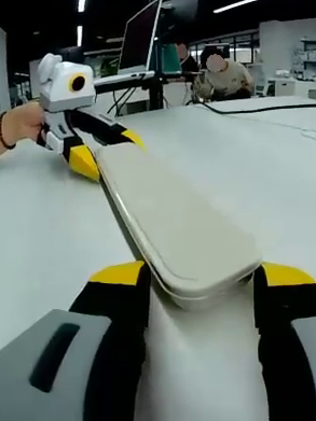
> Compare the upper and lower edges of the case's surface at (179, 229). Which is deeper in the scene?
The upper edge.
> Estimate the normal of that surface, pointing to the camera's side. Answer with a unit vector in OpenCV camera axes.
(-0.12, -0.83, -0.54)
